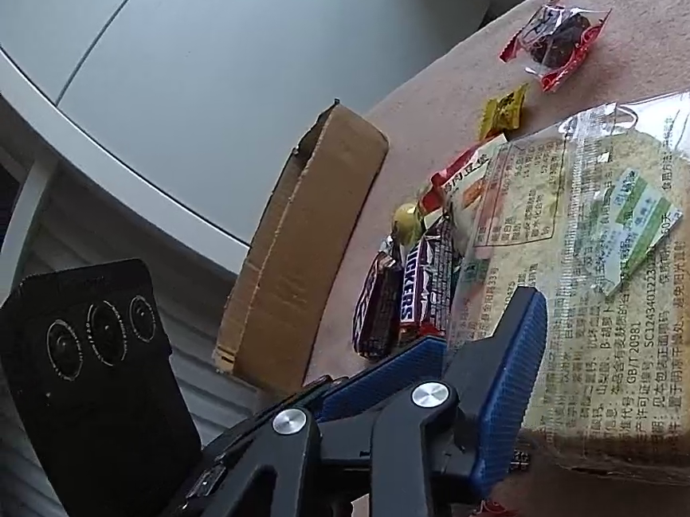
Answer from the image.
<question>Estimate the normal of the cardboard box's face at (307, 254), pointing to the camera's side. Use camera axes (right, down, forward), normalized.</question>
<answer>x=0.45, y=-0.02, z=-0.89</answer>
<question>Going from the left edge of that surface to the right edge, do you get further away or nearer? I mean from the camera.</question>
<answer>Further away</answer>
